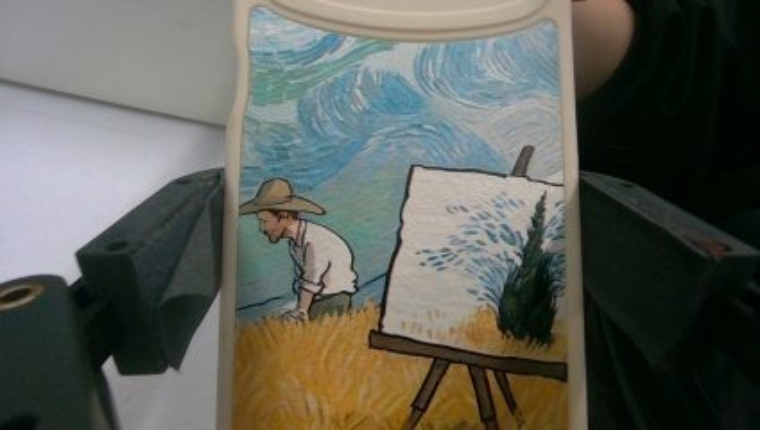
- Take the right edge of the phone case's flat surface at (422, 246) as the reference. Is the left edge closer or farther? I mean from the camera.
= closer
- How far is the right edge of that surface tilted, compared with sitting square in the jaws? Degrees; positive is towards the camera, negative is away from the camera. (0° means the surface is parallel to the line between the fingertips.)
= -5
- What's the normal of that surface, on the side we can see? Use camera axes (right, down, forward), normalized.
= (0.09, -0.04, -0.99)
